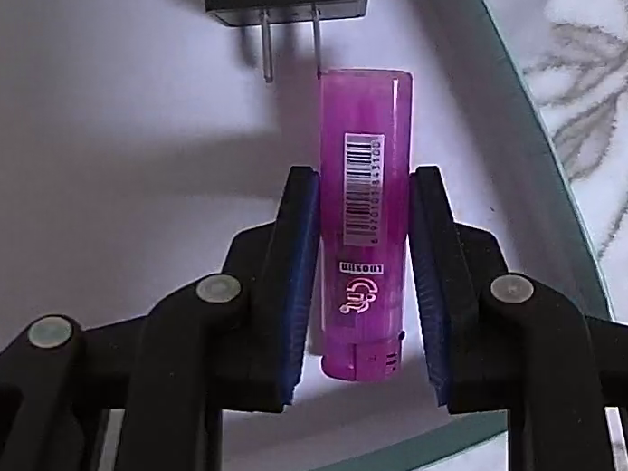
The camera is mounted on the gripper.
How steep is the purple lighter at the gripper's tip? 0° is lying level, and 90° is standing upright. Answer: 15°
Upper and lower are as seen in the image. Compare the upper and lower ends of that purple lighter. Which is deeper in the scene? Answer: lower
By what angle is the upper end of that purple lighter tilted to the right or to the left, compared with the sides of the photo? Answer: 1° right
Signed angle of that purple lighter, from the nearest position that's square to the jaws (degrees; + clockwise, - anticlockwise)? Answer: 0
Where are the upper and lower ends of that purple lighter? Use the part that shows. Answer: [366, 69] and [362, 382]
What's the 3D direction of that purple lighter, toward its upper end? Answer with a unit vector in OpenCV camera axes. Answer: [-0.01, -0.90, -0.43]
